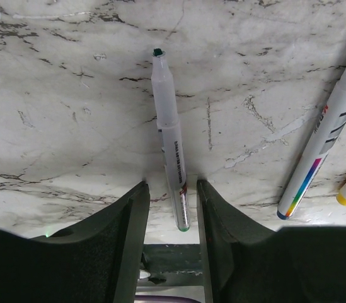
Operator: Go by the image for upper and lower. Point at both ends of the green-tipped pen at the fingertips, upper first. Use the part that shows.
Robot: 157,48 and 184,231
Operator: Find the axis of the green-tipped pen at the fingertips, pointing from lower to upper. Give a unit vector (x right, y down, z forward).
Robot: [-0.10, -0.70, -0.70]
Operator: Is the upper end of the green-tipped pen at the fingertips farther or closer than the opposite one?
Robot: closer
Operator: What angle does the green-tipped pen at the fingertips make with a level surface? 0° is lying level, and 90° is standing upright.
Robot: 2 degrees
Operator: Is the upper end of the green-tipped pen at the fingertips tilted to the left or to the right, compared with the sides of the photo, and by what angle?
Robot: 8 degrees to the left
